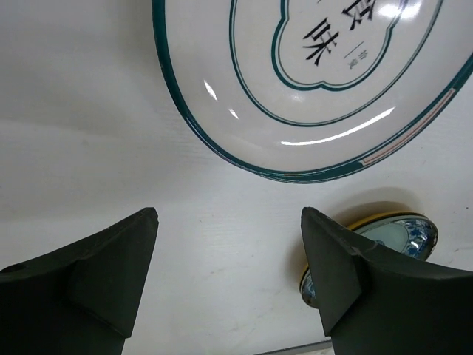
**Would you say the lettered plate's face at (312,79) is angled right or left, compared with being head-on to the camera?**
Right

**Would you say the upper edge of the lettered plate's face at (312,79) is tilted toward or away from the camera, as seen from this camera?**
Toward

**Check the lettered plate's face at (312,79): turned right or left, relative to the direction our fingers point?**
Right

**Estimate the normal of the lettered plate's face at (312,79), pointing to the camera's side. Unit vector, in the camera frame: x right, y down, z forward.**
(0.24, 0.59, -0.77)

